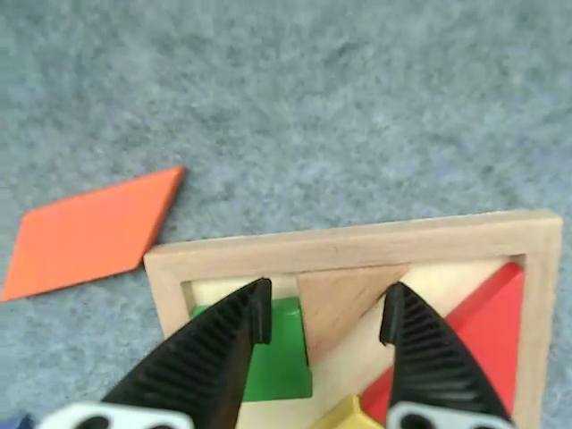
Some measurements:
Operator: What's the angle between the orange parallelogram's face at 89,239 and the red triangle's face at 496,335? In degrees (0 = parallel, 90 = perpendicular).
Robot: 5°
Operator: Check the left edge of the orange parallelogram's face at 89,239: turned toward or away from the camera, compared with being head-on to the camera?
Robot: away
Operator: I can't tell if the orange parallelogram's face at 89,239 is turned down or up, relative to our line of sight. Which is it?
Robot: down
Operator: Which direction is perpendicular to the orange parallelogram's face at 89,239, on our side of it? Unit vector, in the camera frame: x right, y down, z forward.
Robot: (-0.10, 0.28, -0.95)
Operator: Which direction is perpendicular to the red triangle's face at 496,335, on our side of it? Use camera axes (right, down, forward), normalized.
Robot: (-0.06, 0.35, -0.93)
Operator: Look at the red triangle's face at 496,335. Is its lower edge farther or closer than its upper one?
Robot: farther
